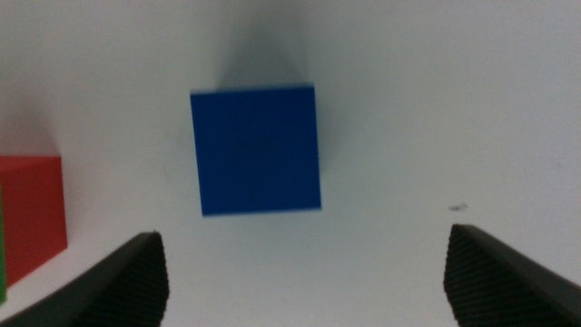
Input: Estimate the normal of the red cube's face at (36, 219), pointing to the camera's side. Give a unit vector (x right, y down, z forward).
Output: (0.99, 0.02, -0.14)
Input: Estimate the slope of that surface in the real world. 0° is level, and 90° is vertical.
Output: 79°
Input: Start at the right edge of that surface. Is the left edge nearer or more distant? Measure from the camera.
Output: Nearer
